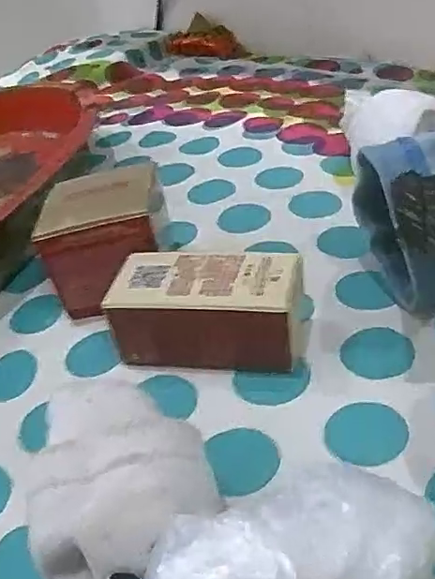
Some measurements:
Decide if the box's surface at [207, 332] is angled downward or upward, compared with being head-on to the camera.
Down.

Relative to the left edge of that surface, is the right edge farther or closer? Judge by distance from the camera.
Closer.

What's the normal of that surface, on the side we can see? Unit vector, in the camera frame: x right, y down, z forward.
x=-0.23, y=0.62, z=-0.75

